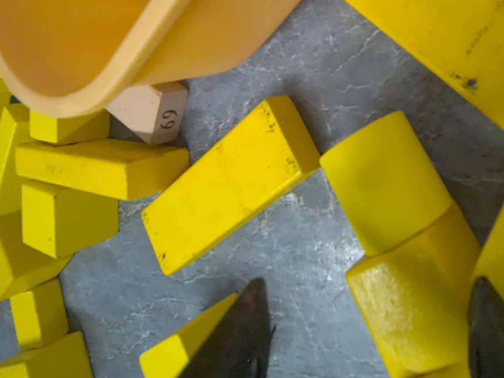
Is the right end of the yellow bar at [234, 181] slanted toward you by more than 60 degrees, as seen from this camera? no
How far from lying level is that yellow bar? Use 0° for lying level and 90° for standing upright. 1 degree
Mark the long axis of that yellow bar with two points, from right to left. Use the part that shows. [306, 120] and [149, 254]
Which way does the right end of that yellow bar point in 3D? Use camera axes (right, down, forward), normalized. x=0.58, y=-0.44, z=-0.69
